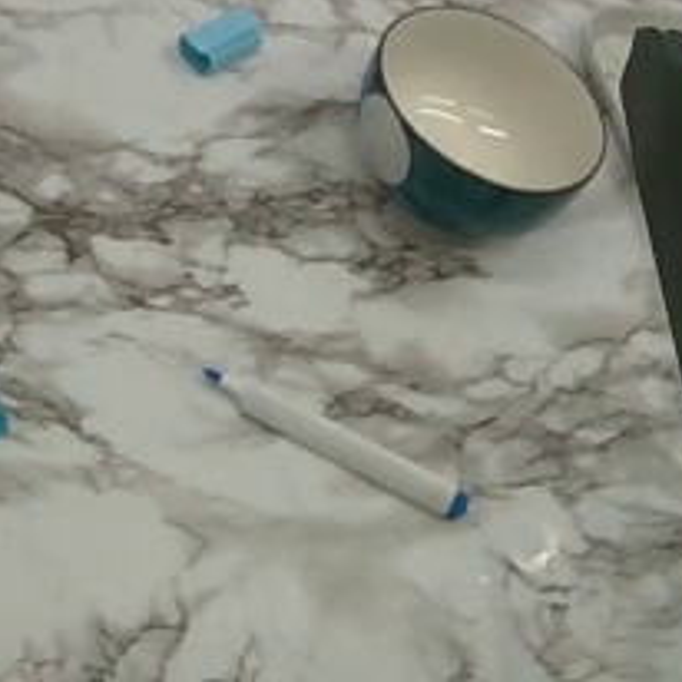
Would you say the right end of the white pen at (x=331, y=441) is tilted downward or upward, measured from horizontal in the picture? Down
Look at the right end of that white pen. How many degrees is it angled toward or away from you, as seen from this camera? Away by 15°
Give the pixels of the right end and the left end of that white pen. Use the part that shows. (x=467, y=510) and (x=201, y=374)
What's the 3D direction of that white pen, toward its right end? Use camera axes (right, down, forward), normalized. (0.87, 0.43, 0.23)
